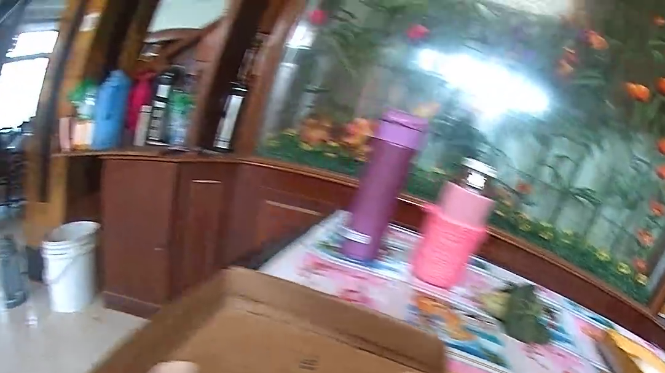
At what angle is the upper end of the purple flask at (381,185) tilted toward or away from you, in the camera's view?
7° toward

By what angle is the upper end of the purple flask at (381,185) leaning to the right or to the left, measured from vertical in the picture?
21° right

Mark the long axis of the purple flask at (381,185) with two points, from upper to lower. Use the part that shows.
(409,114) and (355,258)

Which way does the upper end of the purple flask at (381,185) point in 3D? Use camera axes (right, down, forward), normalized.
[0.27, -0.95, -0.15]

